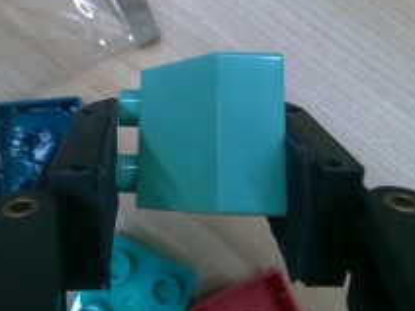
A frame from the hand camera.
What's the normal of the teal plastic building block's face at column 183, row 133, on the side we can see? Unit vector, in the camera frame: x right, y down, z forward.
[-0.53, -0.03, -0.85]
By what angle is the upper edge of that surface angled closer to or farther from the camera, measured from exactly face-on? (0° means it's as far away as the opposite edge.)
Farther by 5°.
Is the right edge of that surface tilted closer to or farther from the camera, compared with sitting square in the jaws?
Closer.
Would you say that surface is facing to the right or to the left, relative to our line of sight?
Left.
